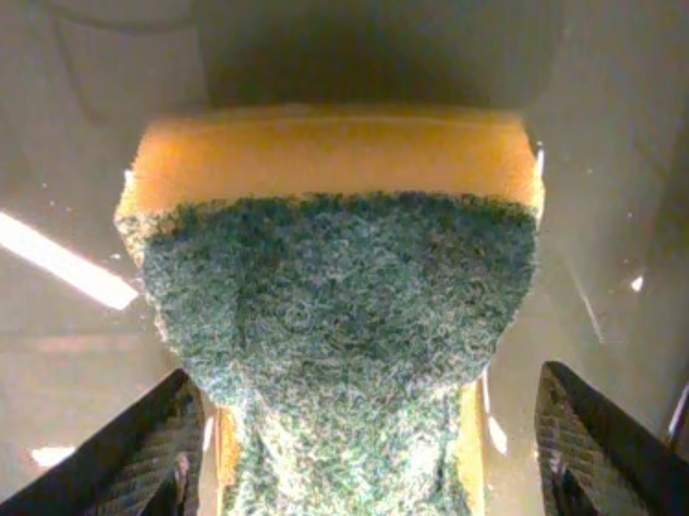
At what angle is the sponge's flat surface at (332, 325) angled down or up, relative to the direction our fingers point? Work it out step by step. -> Normal (right, down, forward): [-0.01, 0.57, -0.82]
Fingers: [0.04, -0.54, 0.84]
Result: 2° down
